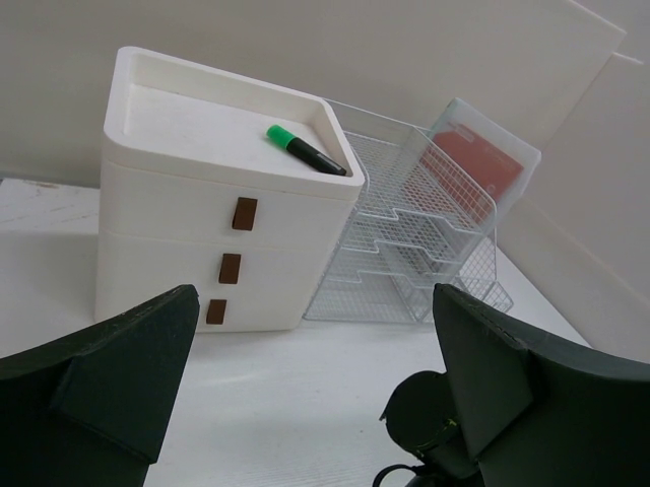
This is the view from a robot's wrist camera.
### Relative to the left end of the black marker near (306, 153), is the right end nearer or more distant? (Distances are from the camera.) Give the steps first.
Ends: right (344, 176); left (268, 129)
Axis, left to right (right, down, forward): [0.82, 0.55, -0.18]
Result: Nearer

